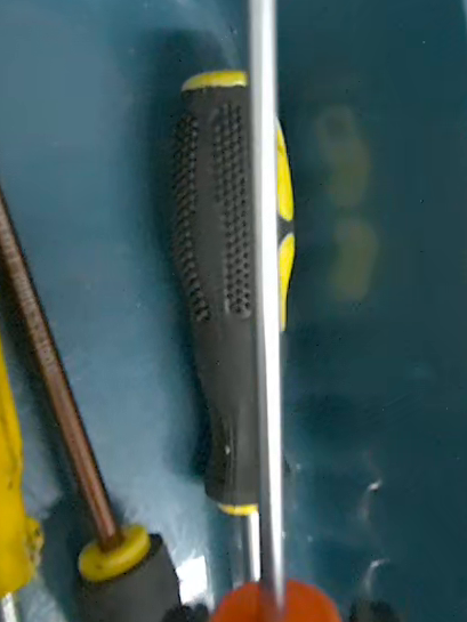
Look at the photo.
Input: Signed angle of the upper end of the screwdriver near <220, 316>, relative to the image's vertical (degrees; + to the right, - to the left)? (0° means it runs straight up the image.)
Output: -4
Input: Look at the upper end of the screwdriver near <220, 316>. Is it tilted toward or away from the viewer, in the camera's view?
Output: Toward.
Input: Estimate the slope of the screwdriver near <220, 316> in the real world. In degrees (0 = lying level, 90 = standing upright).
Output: 7°.
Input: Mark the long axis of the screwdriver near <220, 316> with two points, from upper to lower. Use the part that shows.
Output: <202, 71> and <239, 581>
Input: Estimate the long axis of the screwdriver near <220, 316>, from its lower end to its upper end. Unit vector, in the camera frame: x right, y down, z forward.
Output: x=-0.08, y=-0.97, z=-0.24
